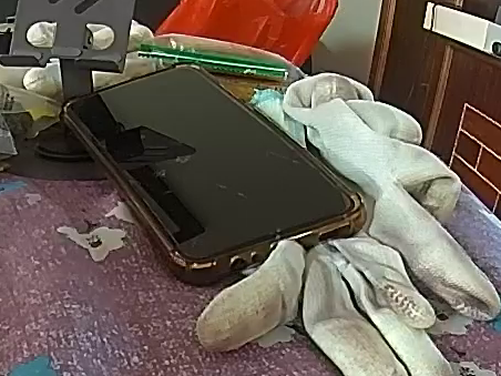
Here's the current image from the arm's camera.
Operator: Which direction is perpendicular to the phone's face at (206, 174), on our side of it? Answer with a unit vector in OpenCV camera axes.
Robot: [-0.11, -0.80, -0.58]
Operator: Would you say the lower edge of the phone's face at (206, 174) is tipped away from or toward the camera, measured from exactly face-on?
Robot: Toward
